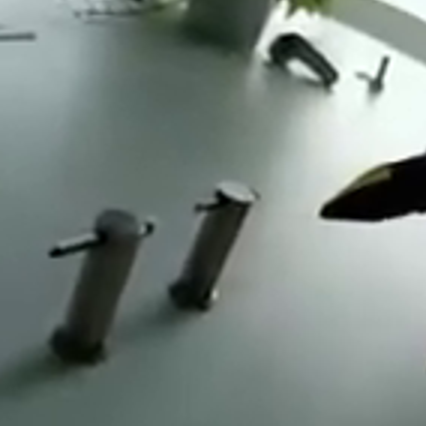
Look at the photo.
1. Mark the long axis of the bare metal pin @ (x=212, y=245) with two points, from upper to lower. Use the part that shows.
(x=238, y=183) and (x=185, y=307)
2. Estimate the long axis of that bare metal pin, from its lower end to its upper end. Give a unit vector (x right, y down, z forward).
x=0.35, y=-0.86, z=-0.36
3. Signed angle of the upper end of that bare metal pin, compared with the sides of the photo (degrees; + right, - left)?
23
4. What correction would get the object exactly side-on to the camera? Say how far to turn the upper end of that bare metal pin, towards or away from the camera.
turn it 24° away from the camera
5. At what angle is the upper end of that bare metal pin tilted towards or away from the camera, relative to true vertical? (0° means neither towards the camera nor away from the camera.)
3° away from the camera
